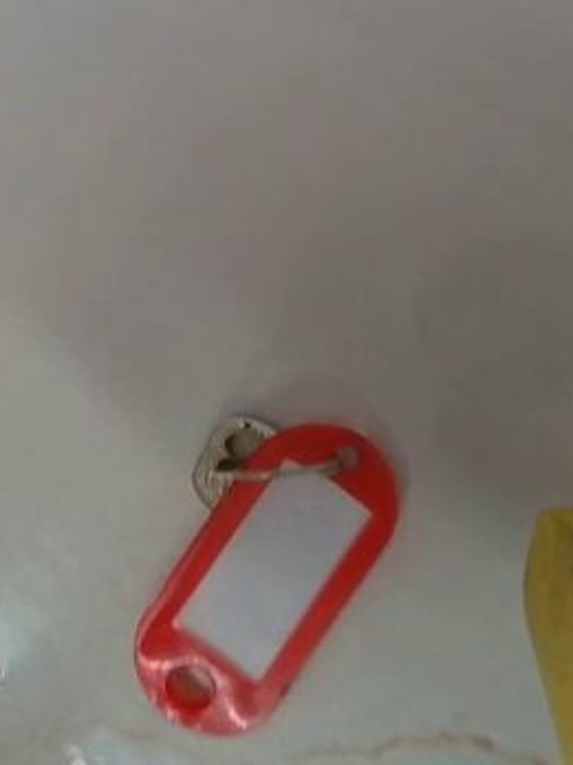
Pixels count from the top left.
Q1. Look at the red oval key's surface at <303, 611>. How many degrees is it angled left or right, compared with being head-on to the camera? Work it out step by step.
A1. Normal (right, down, forward): [-0.14, 0.09, -0.99]
Result: Left by 8 deg.

